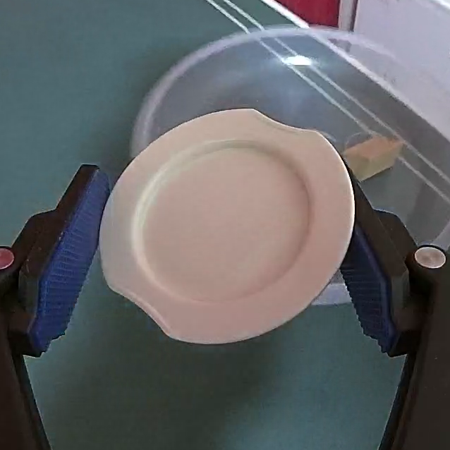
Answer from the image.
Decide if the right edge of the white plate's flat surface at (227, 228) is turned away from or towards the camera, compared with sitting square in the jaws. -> Towards.
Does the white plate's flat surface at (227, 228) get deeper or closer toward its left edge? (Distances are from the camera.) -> Deeper.
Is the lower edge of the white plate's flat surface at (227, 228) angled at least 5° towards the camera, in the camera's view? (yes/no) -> Yes.
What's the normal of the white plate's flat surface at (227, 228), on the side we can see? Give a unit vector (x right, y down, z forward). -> (-0.24, -0.32, -0.92)
